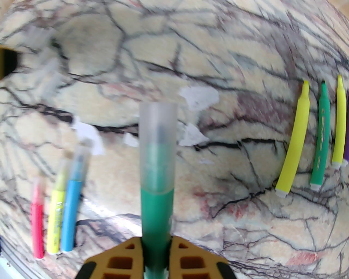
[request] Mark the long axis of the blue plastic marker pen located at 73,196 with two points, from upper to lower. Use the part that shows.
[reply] 85,138 and 66,252
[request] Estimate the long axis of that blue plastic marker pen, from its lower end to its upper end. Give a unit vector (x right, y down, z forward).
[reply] (0.24, -0.96, 0.11)
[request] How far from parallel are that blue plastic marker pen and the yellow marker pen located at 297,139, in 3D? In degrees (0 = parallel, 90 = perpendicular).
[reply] 8°.
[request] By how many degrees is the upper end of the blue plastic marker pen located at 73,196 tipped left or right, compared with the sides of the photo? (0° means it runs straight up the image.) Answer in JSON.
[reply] {"direction": "right", "degrees": 10}
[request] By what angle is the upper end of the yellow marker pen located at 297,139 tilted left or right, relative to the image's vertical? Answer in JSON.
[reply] {"direction": "right", "degrees": 13}
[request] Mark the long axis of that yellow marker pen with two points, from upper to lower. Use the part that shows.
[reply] 306,80 and 279,196
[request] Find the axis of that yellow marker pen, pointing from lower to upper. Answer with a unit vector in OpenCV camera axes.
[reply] (0.35, -0.93, 0.03)
